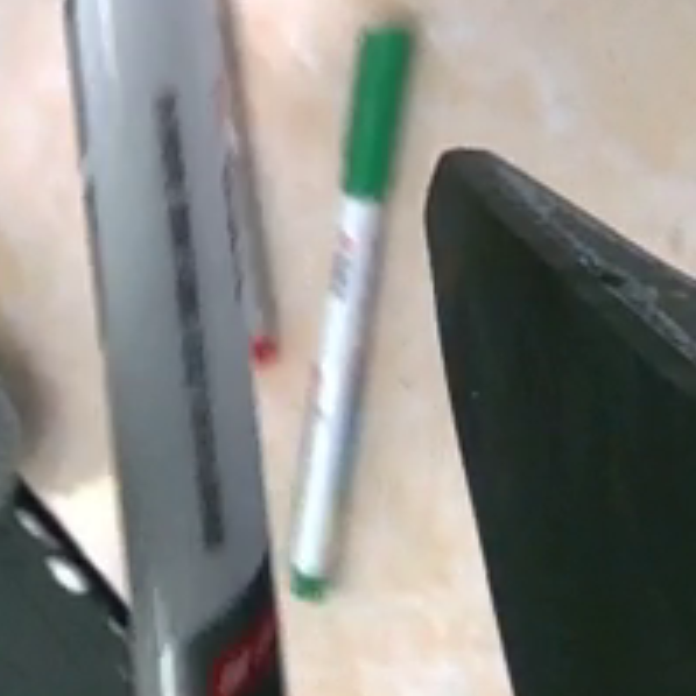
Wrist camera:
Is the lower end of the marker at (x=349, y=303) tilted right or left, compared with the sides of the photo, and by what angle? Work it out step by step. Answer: Ends: lower (x=307, y=600); upper (x=387, y=23)
Result: left by 8°
